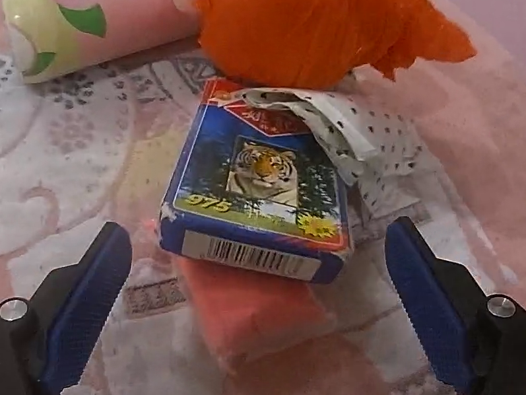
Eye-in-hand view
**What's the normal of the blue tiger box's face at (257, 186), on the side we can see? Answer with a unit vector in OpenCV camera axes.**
[0.28, -0.64, -0.72]

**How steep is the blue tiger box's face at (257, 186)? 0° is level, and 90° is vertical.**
14 deg

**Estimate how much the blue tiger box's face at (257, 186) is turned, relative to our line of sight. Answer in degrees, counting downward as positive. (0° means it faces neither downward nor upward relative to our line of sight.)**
-43

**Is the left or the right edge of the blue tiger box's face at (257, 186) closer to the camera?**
left

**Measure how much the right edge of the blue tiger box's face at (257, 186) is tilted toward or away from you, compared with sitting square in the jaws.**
15 deg away

